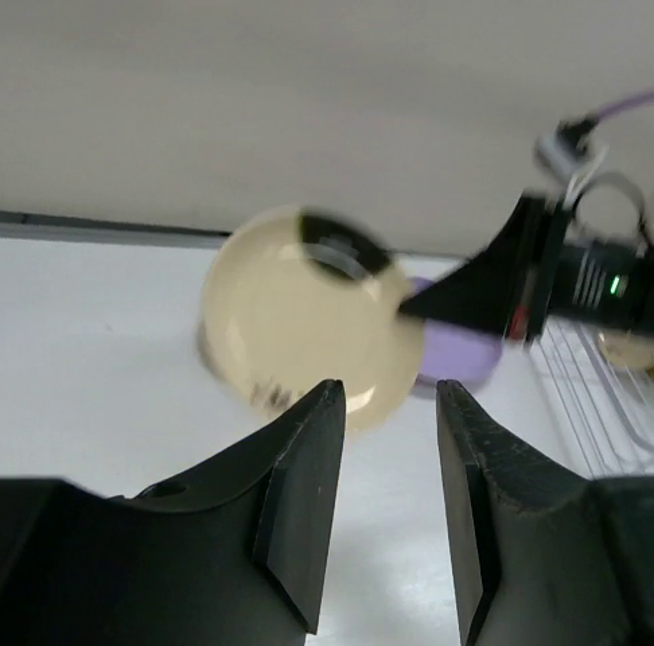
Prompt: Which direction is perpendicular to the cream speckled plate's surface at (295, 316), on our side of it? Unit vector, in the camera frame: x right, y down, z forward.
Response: [0.43, -0.30, -0.85]

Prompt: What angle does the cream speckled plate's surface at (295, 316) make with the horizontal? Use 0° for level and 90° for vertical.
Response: 31 deg

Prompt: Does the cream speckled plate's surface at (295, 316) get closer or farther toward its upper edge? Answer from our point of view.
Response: farther

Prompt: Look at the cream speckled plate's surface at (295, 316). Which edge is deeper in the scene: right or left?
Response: the right edge

